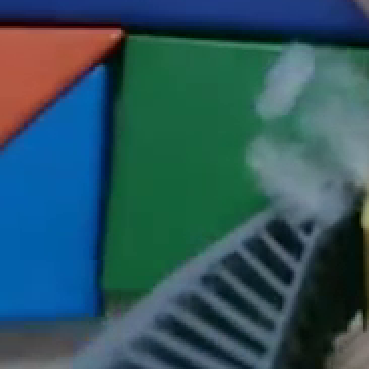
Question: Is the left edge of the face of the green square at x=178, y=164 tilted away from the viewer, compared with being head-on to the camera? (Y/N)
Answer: Y

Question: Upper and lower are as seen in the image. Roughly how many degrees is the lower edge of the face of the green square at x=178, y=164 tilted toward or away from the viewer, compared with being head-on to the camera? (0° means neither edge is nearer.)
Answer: 4° toward the viewer.

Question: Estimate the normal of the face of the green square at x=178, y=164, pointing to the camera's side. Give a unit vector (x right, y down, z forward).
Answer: (-0.17, -0.05, -0.98)

